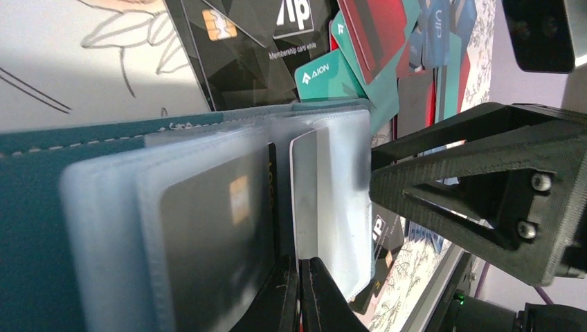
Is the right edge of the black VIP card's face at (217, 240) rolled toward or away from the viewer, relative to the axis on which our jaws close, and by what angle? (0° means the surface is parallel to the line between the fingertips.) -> 54 degrees away from the viewer
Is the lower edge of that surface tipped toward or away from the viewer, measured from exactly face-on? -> away from the viewer
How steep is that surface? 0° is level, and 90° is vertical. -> 5 degrees
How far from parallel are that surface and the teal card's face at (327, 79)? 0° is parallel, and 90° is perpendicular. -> 7 degrees
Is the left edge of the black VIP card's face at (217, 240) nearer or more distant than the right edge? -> nearer
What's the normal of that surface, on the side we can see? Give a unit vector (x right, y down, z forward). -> [0.79, 0.10, -0.60]
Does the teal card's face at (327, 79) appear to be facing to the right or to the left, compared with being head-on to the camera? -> to the right
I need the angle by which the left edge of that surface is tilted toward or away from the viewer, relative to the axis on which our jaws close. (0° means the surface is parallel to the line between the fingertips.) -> 47 degrees toward the viewer
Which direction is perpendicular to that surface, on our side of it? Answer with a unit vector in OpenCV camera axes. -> [0.72, 0.15, -0.68]
